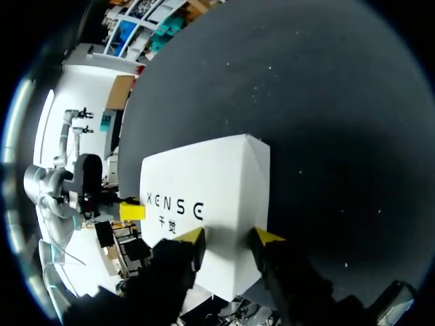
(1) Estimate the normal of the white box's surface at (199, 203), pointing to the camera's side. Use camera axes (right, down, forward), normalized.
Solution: (-0.64, -0.15, -0.75)
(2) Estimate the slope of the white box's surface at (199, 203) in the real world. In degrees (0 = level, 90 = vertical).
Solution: 5°.
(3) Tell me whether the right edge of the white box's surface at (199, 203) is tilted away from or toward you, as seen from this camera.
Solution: Toward.
